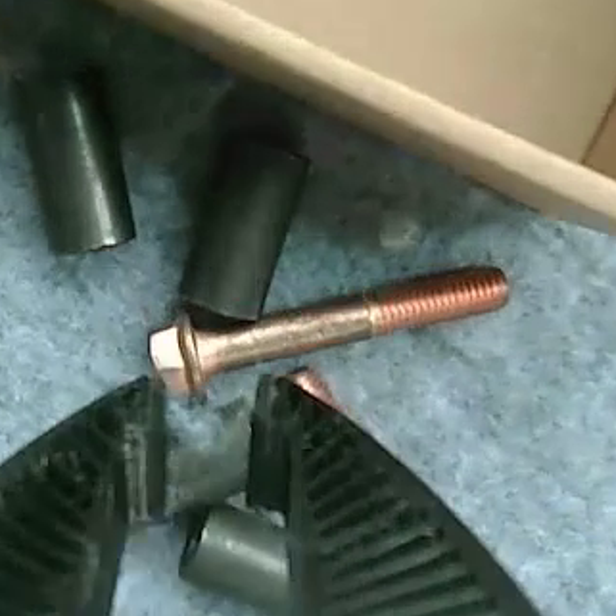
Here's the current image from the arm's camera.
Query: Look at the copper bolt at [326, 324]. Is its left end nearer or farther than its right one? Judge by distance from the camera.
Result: Nearer
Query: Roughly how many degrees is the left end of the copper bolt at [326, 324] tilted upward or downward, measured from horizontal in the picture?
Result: Down by 14°
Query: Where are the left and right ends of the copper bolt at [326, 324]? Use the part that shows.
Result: [153, 368] and [506, 280]
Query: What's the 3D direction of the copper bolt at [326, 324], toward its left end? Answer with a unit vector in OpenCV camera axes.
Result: [-0.96, 0.24, -0.13]
